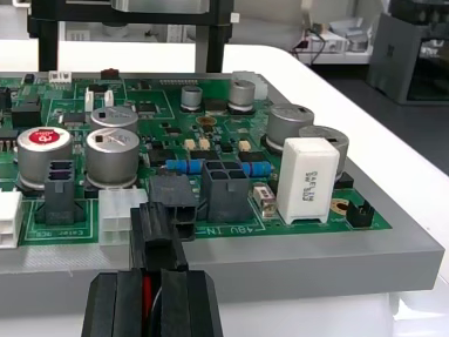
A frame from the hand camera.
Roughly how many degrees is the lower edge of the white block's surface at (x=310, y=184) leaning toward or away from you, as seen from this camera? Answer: away from me by 29°
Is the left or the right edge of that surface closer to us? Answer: the left edge
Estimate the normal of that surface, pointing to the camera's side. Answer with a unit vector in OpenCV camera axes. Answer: (0.16, 0.44, -0.88)
